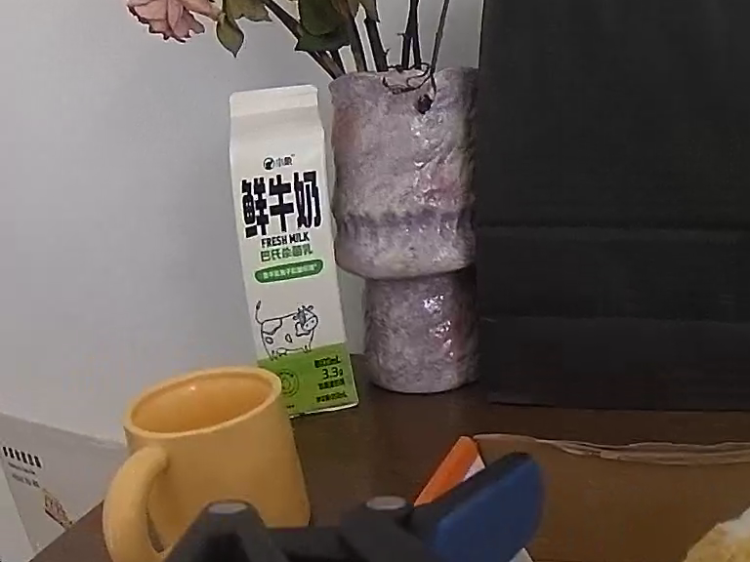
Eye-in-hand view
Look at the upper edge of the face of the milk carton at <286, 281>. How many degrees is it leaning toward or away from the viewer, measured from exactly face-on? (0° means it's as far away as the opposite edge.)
toward by 10 deg
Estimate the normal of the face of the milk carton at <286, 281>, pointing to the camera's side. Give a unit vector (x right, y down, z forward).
x=0.17, y=0.17, z=-0.97
